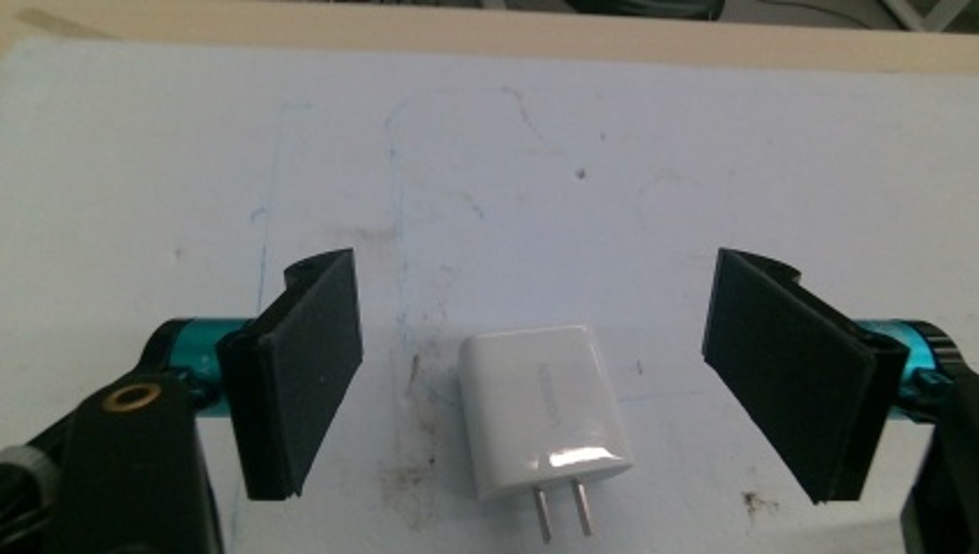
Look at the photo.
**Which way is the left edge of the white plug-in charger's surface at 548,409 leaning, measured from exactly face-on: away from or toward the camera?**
toward the camera

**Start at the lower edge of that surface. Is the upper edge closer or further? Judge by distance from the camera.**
further

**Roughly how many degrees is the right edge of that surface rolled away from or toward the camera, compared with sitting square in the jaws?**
away from the camera by 6 degrees

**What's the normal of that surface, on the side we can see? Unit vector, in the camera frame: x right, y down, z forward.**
x=0.10, y=-0.51, z=-0.85

